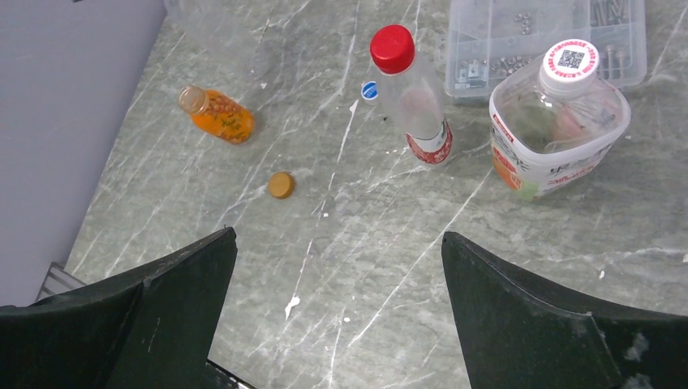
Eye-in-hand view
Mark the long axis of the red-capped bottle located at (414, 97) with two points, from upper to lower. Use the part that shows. (386, 26) and (440, 164)
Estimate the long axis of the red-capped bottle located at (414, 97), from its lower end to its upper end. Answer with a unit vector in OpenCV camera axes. (-0.42, -0.43, -0.80)
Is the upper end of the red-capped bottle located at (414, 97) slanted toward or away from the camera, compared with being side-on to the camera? Toward.
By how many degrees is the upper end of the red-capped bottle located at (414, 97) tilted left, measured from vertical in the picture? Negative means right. 21
